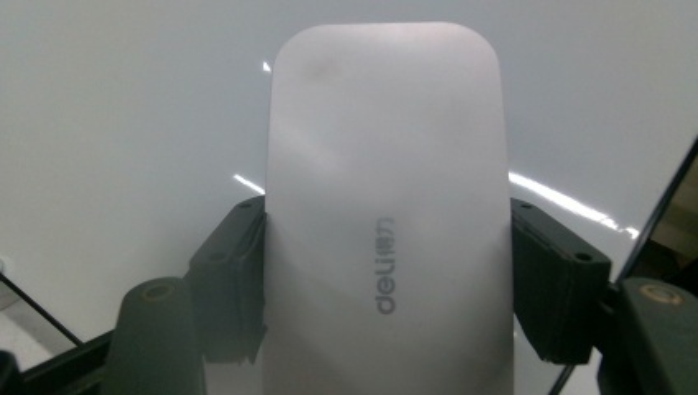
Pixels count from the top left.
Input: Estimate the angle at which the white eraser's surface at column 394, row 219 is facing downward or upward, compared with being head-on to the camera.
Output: upward by 5°
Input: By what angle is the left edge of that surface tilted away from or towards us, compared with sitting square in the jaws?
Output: away from us by 2°
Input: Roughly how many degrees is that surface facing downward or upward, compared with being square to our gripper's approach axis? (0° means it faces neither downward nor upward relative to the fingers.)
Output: upward by 26°
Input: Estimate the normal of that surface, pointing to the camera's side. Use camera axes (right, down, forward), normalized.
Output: x=-0.03, y=-0.15, z=-0.99
